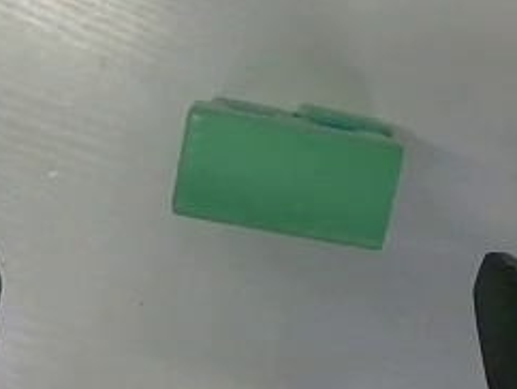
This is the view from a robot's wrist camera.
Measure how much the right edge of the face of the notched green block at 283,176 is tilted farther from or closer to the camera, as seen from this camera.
3 degrees farther from the camera
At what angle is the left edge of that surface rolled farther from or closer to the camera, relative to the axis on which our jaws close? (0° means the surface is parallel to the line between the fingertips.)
2 degrees closer to the camera
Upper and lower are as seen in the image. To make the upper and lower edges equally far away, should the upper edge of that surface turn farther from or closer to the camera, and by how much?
Turn it 7 degrees farther from the camera
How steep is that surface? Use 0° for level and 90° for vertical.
2 degrees
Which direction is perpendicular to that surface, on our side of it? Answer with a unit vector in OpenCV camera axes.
x=0.02, y=0.15, z=-0.99
